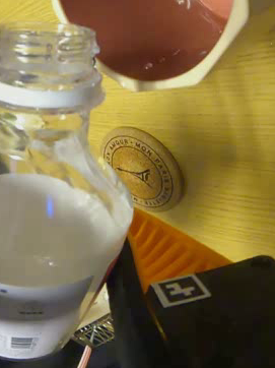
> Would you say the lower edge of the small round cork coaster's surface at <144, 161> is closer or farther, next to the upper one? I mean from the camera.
Farther
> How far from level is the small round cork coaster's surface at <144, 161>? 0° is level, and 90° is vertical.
6 deg
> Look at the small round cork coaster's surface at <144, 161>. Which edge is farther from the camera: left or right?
Left
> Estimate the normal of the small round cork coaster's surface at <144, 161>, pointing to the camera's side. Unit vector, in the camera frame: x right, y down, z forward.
[-0.67, 0.43, -0.60]
